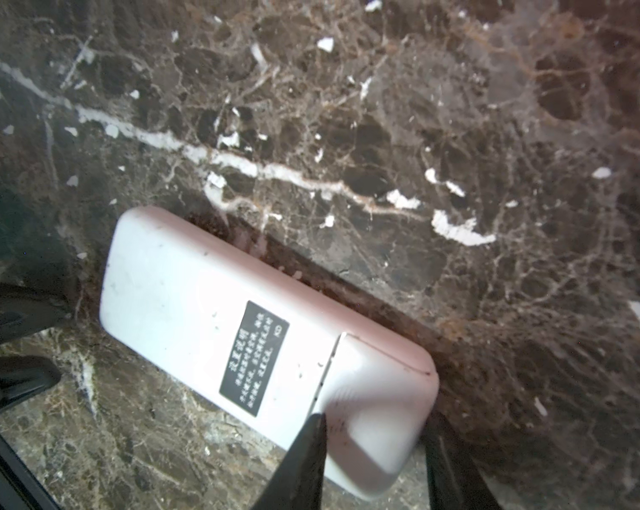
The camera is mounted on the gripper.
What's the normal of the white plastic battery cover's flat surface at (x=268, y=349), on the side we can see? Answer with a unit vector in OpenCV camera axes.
(-0.41, 0.05, -0.91)
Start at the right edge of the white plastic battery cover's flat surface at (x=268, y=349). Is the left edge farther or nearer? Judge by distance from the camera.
farther
